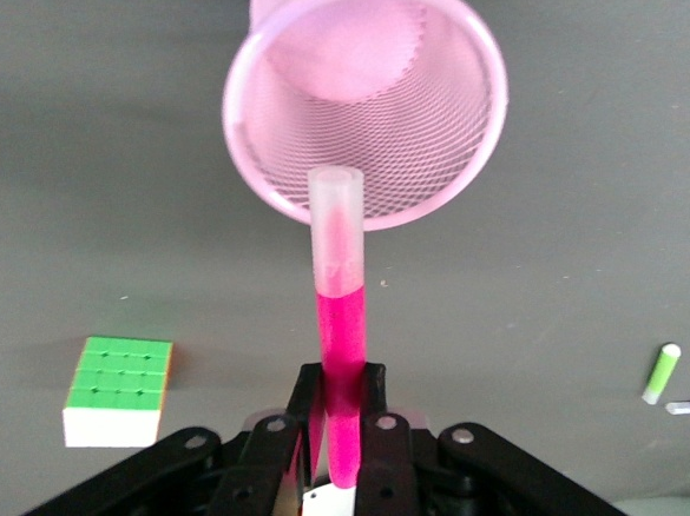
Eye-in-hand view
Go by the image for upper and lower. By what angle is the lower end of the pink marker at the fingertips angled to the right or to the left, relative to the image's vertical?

2° to the right

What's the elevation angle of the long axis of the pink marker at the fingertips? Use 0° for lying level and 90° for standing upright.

15°

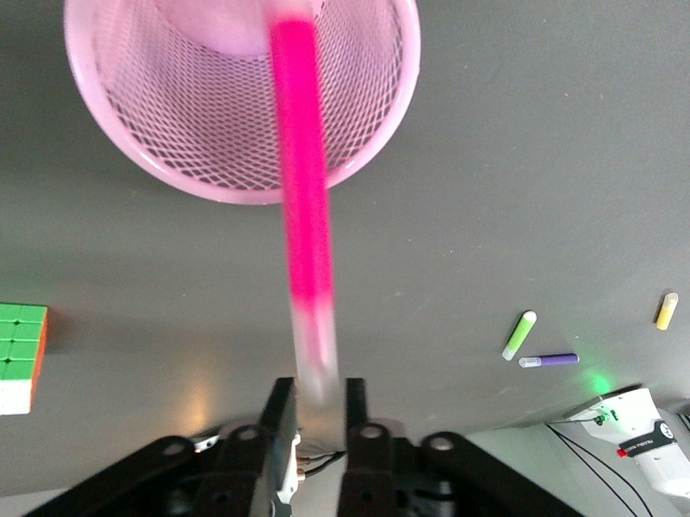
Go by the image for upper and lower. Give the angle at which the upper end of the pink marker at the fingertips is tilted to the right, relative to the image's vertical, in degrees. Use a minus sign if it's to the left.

-4

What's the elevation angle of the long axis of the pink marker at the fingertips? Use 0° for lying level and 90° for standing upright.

31°

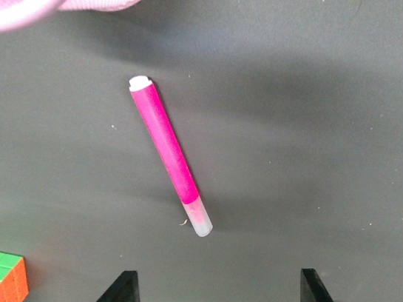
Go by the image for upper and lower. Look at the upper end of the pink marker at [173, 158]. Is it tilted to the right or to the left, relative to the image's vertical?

to the left

